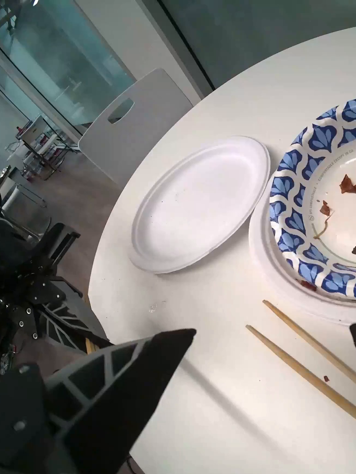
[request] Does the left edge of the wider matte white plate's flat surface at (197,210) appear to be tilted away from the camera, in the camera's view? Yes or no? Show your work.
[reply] Normal (right, down, forward): [-0.63, -0.54, -0.56]
Result: yes
